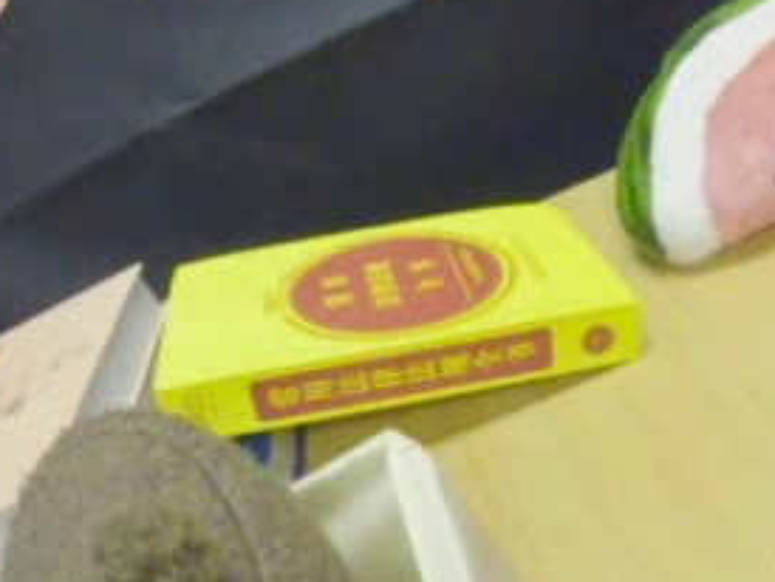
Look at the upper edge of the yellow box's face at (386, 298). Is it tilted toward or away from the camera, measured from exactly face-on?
away

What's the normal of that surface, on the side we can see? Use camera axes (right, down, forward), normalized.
x=-0.15, y=-0.86, z=-0.49

